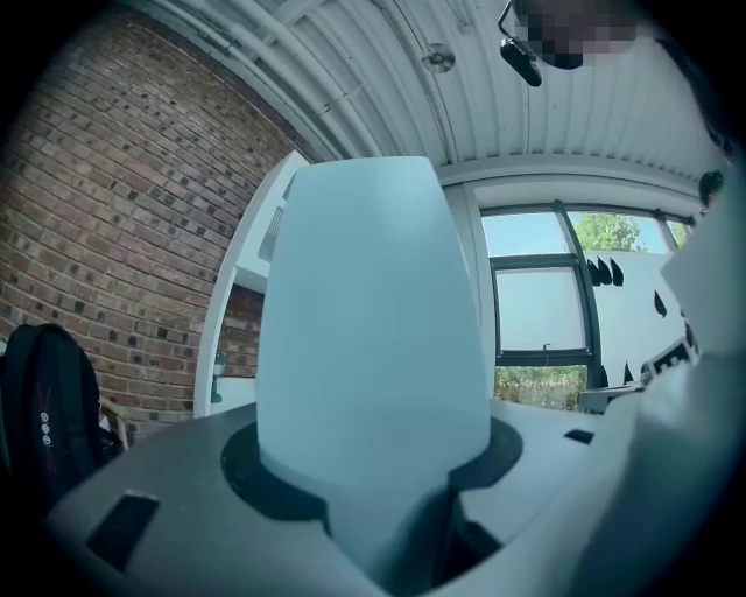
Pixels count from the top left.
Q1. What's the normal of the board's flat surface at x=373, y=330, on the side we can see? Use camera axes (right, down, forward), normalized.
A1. x=-0.04, y=-0.32, z=-0.95

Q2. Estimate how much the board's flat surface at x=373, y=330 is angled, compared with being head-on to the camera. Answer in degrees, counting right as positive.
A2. -2

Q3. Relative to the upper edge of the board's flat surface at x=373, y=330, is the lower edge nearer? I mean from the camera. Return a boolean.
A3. true

